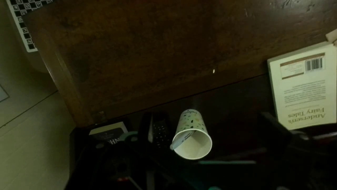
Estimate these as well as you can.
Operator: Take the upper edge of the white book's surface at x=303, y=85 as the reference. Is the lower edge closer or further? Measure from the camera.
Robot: Further
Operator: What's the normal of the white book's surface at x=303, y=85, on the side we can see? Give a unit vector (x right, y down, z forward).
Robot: x=-0.11, y=0.43, z=-0.89
